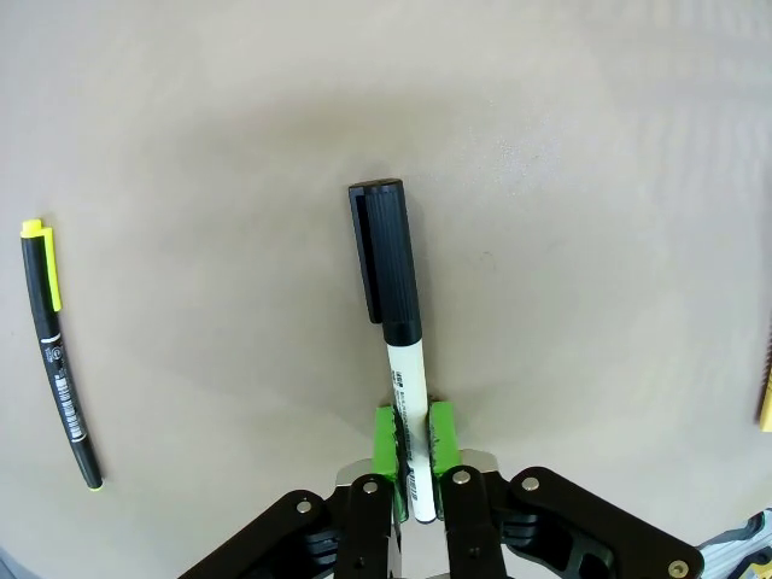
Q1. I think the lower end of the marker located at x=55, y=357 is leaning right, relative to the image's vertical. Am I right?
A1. Yes.

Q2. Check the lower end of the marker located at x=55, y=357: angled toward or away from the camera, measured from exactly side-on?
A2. Away.

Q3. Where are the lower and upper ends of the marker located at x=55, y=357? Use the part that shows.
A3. x=97, y=489 and x=33, y=220

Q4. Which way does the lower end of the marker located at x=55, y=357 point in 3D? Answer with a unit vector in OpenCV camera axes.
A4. (-0.11, 0.93, 0.35)

